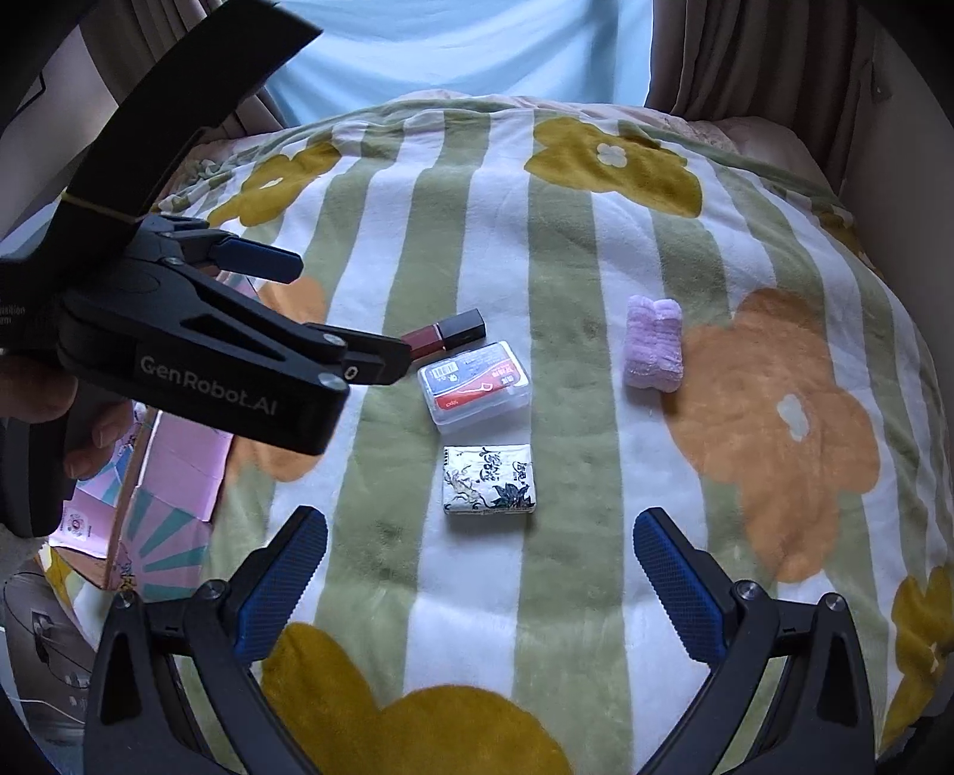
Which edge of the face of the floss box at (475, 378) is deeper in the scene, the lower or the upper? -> the upper edge
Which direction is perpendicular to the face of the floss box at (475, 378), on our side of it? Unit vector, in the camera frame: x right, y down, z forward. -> [-0.08, -0.52, -0.85]
